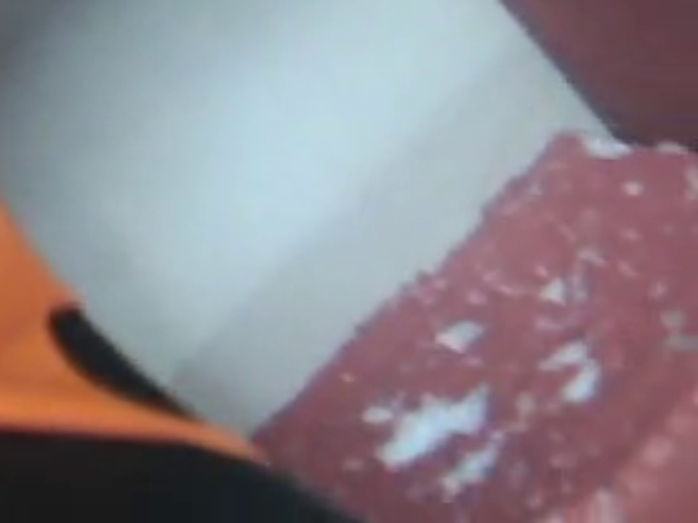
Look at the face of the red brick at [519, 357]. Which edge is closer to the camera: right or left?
The right edge.
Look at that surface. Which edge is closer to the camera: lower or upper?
The lower edge.
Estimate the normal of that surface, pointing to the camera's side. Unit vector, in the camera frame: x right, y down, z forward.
x=-0.53, y=-0.67, z=-0.53
